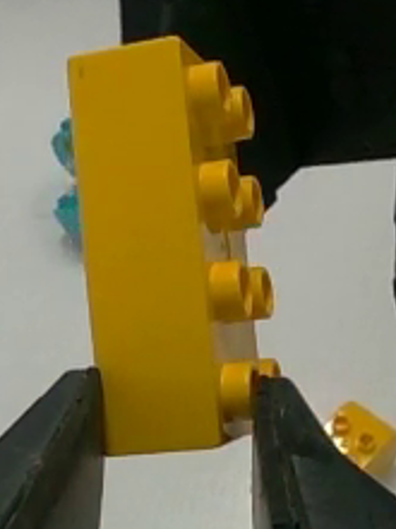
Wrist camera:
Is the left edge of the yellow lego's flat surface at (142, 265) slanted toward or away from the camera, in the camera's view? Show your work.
Normal (right, down, forward): [-0.18, -0.05, -0.98]
Result: away
